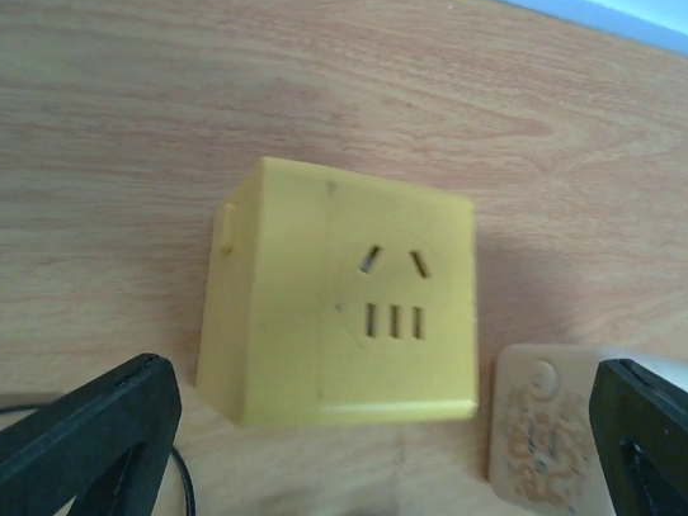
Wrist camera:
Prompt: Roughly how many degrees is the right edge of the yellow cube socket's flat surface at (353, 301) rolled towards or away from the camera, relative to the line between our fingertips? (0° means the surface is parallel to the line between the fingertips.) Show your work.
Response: Normal (right, down, forward): x=0.40, y=-0.12, z=-0.91
Line between the fingertips: x=1.00, y=0.01, z=-0.09
Result: Away from the camera by 28 degrees.

